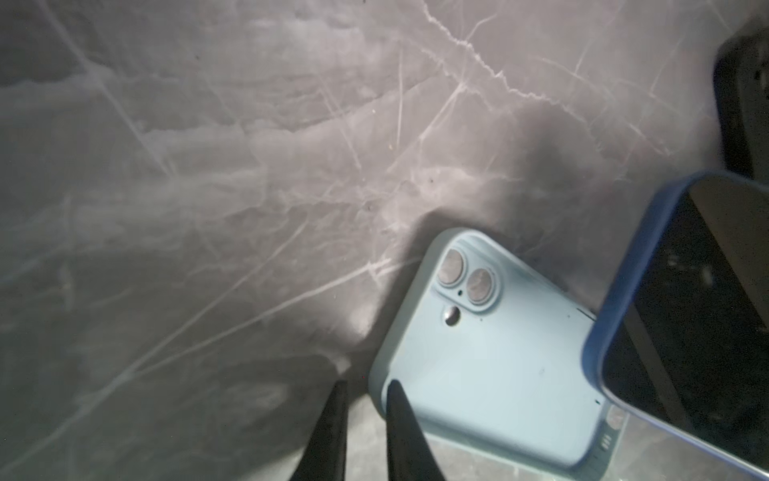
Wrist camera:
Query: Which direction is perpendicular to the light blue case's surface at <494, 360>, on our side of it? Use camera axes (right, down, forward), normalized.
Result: [0.38, 0.06, -0.92]
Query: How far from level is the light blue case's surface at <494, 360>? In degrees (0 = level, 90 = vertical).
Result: 0 degrees
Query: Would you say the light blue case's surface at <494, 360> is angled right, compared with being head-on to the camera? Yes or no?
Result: yes
